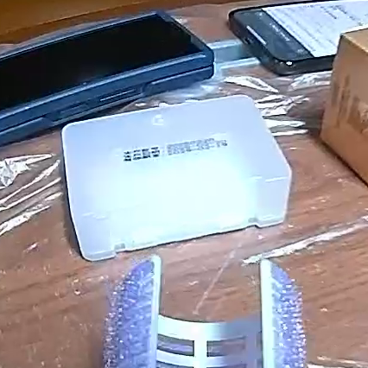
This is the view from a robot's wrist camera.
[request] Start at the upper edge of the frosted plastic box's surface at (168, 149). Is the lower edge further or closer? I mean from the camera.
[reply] closer
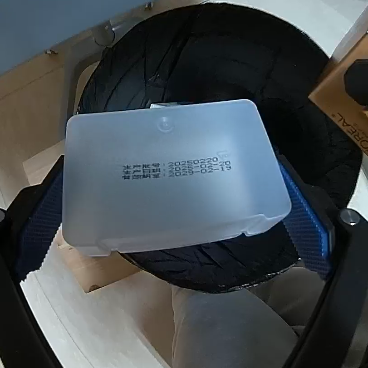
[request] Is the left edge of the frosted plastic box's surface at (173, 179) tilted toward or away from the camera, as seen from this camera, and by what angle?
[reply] toward the camera by 3 degrees
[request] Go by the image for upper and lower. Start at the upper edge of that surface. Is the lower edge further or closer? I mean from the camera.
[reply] closer
